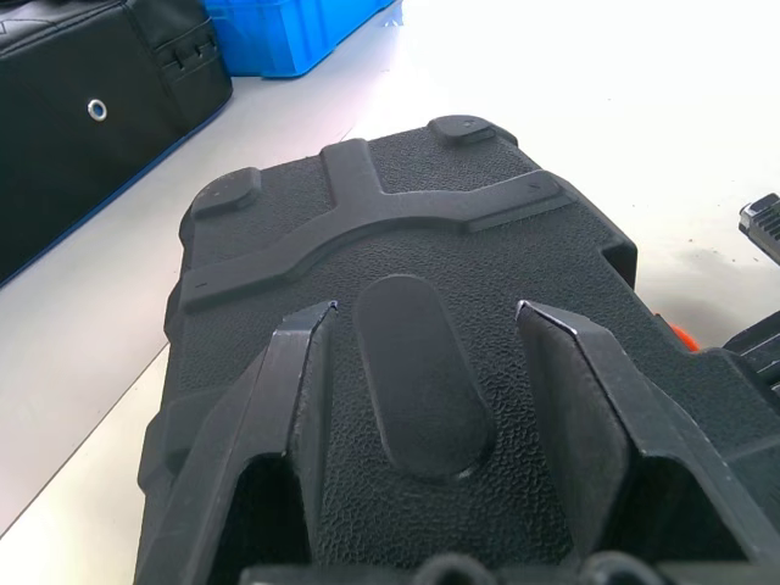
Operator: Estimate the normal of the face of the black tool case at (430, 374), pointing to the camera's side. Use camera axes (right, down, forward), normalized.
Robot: x=-0.19, y=-0.69, z=-0.70
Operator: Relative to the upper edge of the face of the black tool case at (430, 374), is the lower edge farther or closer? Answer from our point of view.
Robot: closer
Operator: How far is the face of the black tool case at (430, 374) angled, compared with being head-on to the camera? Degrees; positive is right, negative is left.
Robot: -8
